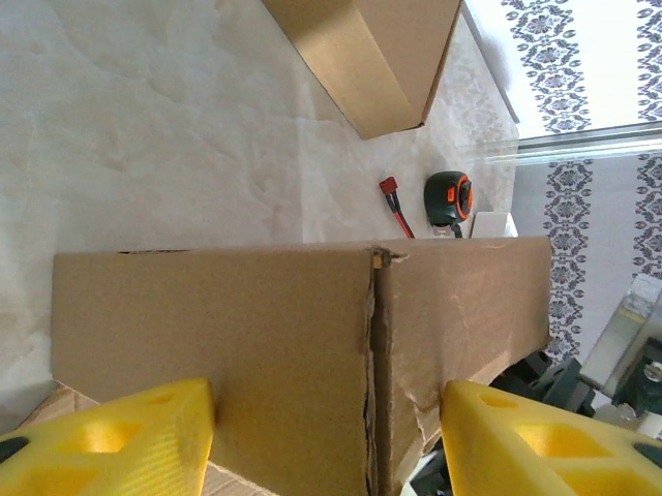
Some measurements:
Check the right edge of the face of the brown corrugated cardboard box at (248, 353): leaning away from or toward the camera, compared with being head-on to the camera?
toward
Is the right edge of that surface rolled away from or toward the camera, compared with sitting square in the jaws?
toward
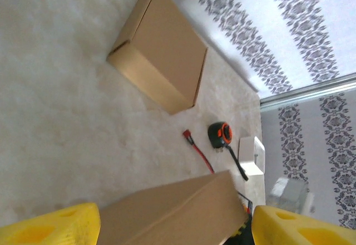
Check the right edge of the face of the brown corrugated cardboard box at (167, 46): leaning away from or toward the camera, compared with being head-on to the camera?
away
